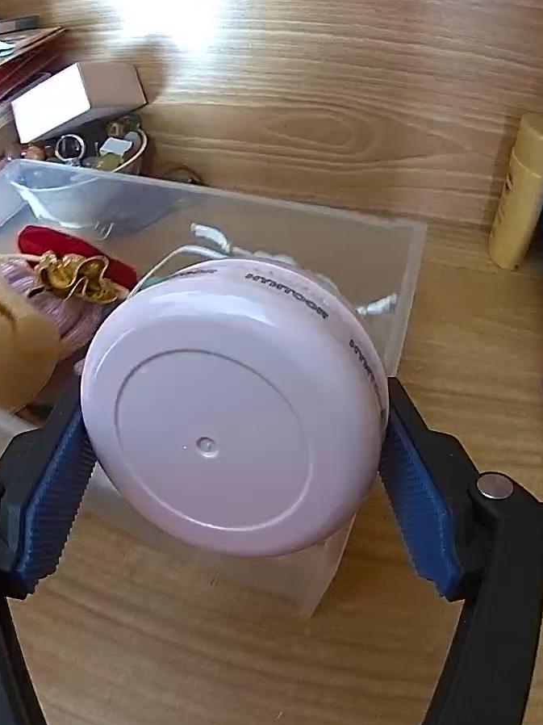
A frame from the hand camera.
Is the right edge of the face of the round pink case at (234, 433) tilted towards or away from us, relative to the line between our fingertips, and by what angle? 21° towards
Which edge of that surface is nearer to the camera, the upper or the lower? upper
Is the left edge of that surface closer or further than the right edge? further
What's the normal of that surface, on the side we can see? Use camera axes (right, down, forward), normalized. (-0.28, 0.34, -0.90)
